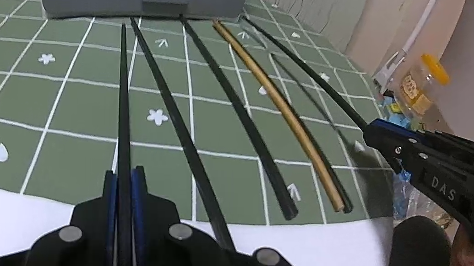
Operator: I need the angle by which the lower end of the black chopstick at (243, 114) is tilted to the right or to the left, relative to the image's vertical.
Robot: to the right by 29 deg
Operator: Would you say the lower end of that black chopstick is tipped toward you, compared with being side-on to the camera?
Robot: yes
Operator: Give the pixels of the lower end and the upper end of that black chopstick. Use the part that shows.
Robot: (293, 218) and (180, 16)
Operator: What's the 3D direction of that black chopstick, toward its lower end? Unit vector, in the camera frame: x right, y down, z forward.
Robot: [0.40, 0.77, -0.50]
